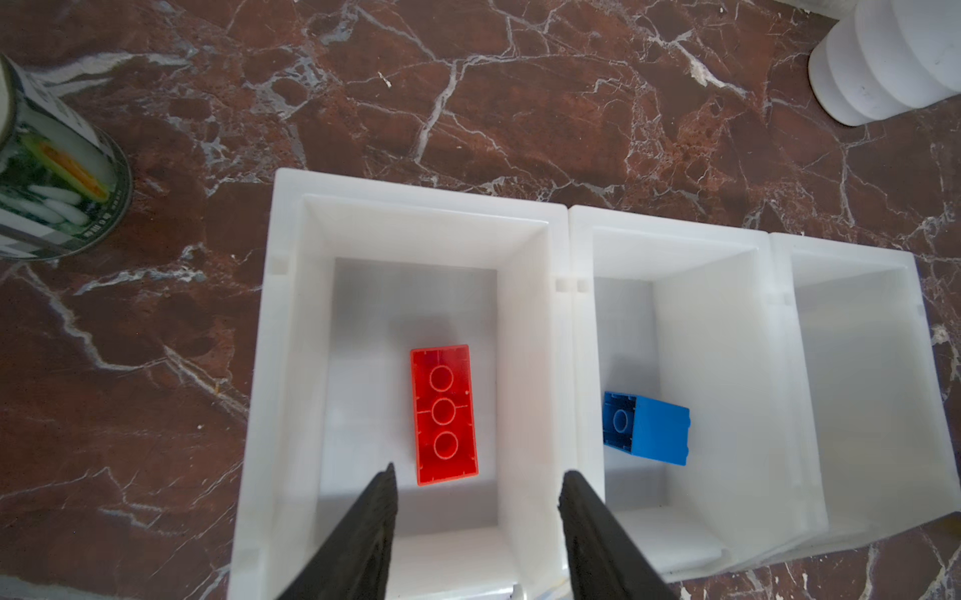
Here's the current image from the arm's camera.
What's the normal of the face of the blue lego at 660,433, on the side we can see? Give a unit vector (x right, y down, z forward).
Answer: x=0.26, y=-0.15, z=-0.95
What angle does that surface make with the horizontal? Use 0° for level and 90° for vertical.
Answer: 1°
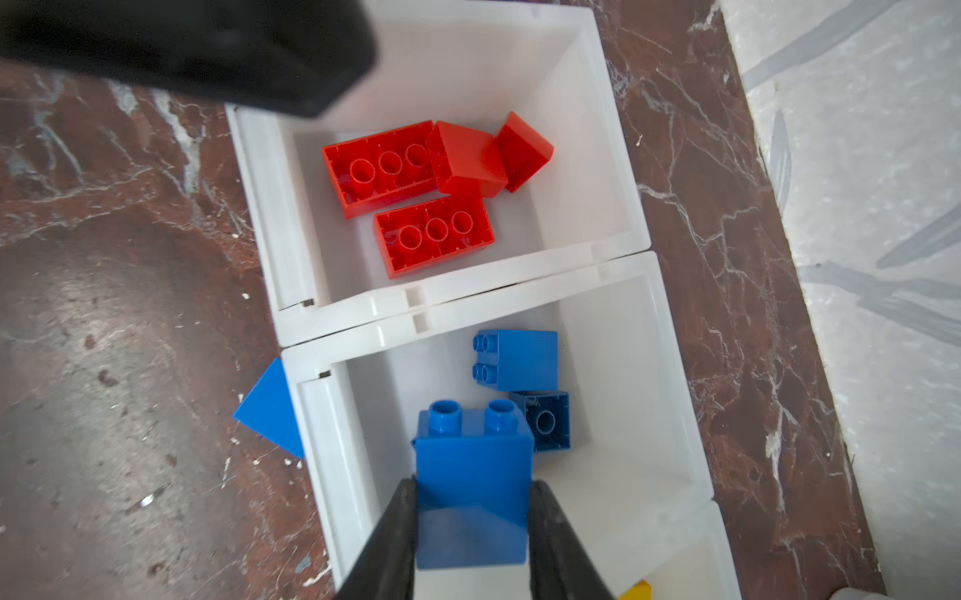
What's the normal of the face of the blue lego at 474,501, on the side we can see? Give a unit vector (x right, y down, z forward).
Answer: x=0.08, y=0.18, z=-0.98
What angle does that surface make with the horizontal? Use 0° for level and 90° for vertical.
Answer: 24°
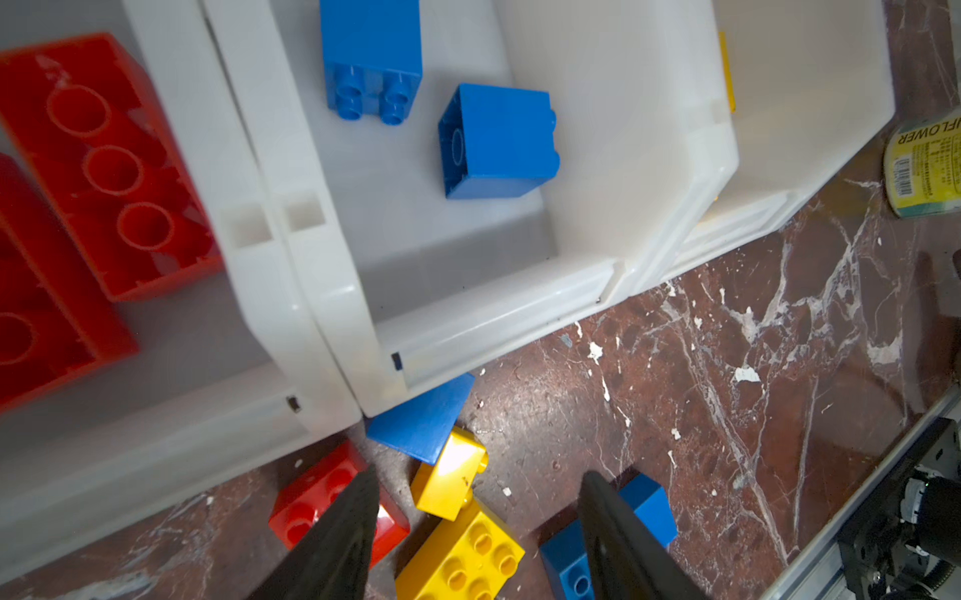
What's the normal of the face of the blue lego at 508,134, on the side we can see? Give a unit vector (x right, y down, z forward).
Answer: x=0.36, y=0.03, z=-0.93
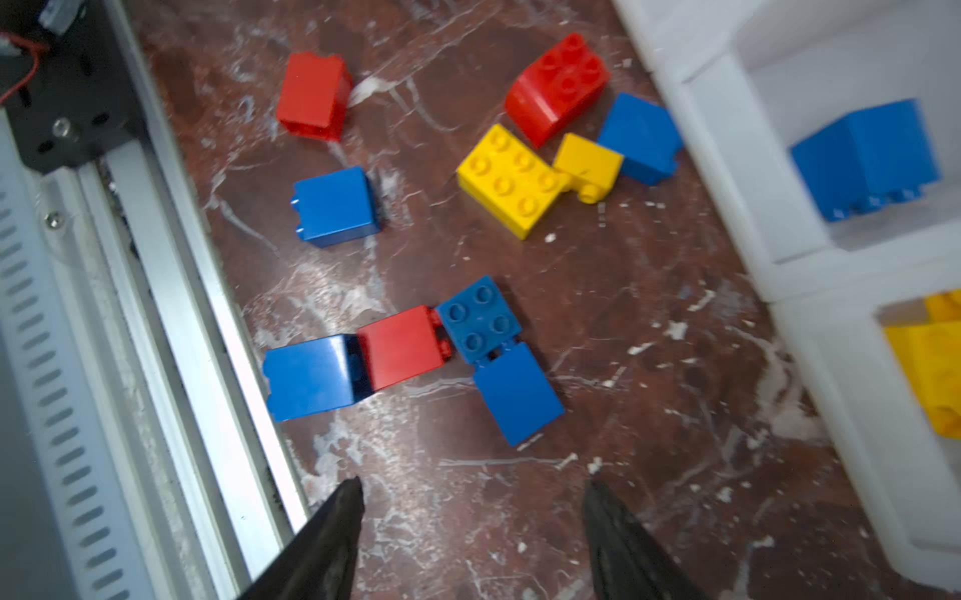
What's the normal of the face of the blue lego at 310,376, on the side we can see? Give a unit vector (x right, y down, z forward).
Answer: x=0.01, y=-0.12, z=-0.99
